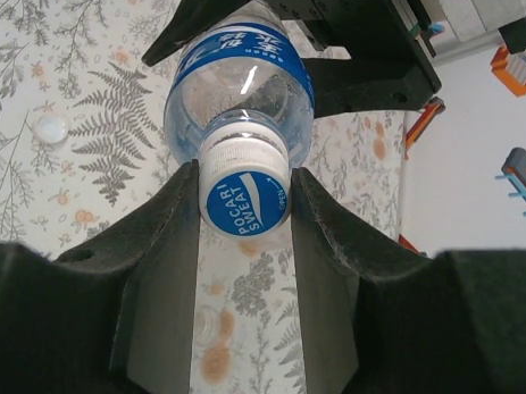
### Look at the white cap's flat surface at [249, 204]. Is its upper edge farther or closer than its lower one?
closer

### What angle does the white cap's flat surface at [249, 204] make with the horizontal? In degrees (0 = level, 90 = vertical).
56°

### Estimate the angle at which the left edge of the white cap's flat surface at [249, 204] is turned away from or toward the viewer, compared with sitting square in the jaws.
toward by 3°

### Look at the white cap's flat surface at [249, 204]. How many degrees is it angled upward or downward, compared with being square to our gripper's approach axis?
up by 24°

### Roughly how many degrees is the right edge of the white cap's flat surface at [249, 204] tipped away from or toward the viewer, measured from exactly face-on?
away by 2°

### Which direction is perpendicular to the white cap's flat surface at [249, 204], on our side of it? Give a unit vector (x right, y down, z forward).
(0.06, 0.59, -0.81)

